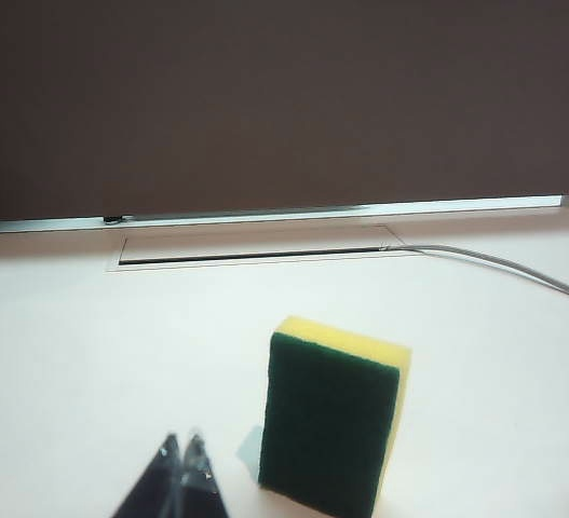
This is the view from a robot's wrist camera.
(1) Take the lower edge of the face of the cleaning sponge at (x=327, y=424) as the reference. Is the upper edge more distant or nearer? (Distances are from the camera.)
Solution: nearer
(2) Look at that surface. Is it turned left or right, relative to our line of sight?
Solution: left
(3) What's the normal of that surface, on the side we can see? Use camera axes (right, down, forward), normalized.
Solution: [-0.37, 0.25, -0.89]
